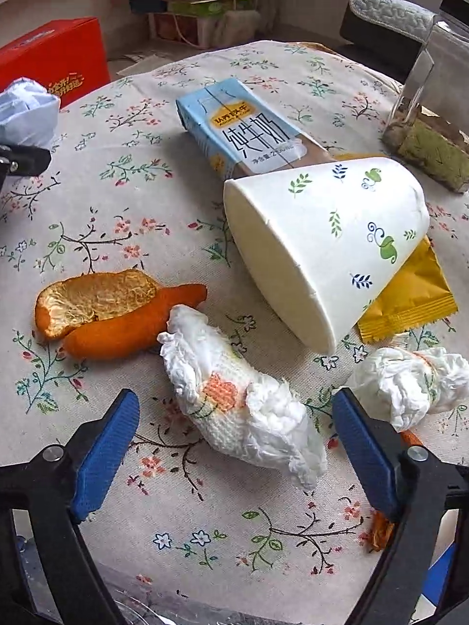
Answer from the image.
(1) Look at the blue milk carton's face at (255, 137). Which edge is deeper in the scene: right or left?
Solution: The left edge
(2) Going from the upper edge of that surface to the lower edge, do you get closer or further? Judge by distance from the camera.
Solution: Closer
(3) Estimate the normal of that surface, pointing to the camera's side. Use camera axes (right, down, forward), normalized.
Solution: x=-0.20, y=-0.28, z=-0.94
